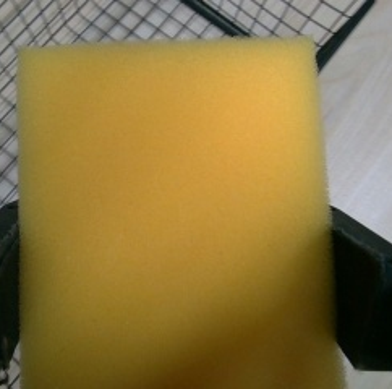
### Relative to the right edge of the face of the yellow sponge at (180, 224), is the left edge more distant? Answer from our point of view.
no

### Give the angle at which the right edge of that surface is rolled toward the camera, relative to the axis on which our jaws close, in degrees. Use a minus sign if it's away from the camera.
-1

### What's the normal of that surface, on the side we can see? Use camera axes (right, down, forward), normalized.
(0.19, -0.05, -0.98)

